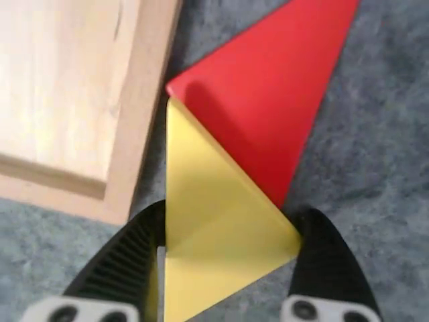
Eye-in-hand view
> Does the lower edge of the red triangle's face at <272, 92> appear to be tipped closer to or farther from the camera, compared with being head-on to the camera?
Farther.
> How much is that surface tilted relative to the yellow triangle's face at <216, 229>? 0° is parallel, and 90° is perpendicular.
3 degrees.
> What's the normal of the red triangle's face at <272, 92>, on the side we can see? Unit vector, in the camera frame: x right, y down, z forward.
x=0.00, y=0.40, z=-0.92
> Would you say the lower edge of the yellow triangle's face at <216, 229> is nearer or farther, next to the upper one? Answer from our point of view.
Farther.
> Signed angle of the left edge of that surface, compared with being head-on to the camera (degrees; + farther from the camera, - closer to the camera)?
2
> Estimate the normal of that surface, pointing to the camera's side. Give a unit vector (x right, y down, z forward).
x=-0.04, y=0.43, z=-0.90
